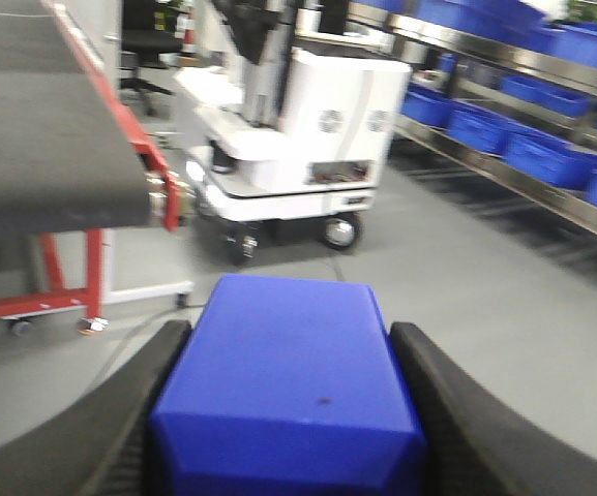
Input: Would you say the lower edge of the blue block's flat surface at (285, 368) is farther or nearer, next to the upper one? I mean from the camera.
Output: Nearer
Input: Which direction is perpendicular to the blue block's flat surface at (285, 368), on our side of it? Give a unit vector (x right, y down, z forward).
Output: (0.08, -0.93, -0.36)
